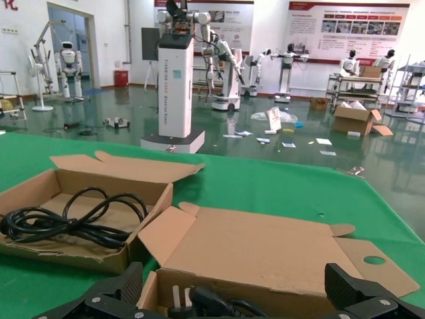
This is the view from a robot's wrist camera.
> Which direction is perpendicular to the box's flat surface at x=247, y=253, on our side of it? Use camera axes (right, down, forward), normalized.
x=0.10, y=-0.98, z=-0.15
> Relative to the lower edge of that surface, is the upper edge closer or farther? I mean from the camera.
farther
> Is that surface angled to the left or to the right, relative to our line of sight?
right
